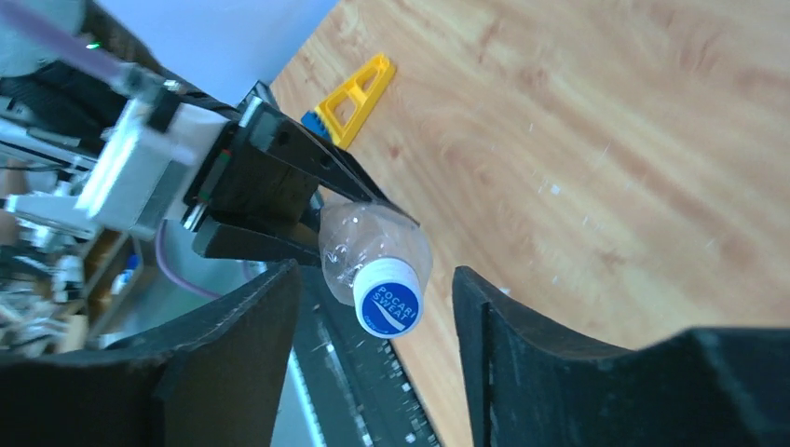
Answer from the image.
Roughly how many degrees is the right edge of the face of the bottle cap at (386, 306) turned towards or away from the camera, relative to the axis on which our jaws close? Away by 8 degrees
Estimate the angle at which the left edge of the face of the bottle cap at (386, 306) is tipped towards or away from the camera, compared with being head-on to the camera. Towards by 7 degrees
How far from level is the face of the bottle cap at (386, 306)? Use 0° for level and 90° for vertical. 52 degrees
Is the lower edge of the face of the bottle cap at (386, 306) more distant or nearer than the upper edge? More distant
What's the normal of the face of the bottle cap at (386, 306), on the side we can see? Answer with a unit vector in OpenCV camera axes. [0.13, 0.17, -0.98]
